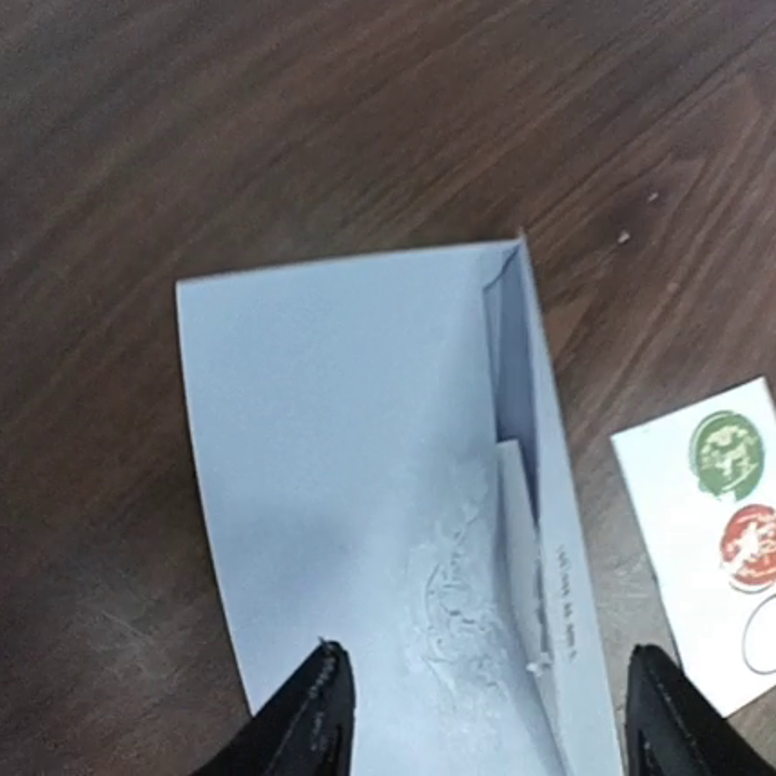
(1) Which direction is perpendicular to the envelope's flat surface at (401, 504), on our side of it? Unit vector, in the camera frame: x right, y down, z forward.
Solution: (0.09, -0.13, -0.99)
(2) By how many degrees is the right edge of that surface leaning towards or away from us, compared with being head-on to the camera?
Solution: 6° away.
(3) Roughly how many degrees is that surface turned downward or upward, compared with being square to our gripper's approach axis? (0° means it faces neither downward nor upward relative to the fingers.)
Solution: 35° up.
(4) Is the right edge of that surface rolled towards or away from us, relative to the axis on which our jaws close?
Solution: Away.
